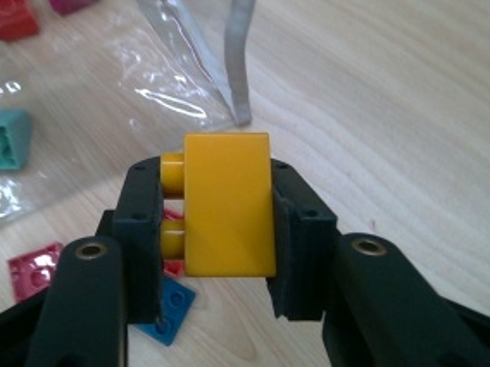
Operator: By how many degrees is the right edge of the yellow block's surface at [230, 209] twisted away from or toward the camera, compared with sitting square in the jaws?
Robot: Toward by 5°.
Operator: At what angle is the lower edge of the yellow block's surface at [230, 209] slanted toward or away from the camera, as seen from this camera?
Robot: Toward by 5°.
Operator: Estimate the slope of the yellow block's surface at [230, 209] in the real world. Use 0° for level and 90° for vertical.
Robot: 7°.
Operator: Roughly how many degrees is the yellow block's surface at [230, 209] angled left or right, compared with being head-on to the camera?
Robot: Right by 3°.
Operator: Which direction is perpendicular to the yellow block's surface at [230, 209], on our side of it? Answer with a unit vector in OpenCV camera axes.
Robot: [0.10, -0.16, -0.98]
